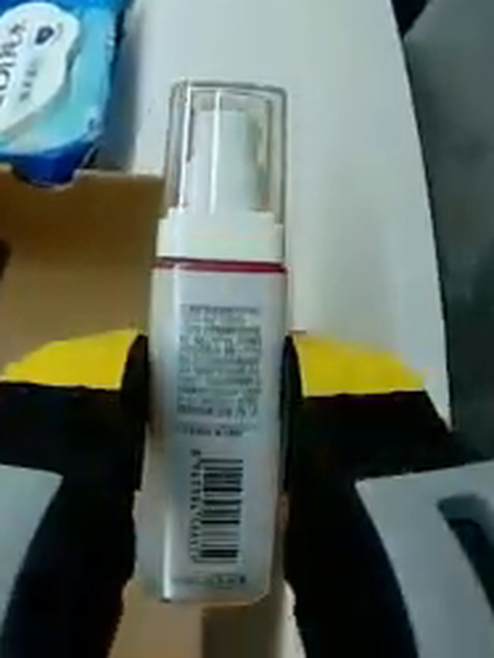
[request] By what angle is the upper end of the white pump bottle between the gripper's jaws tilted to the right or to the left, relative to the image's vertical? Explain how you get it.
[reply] Ends: upper <228, 81>; lower <210, 603>
Result: to the right by 2 degrees
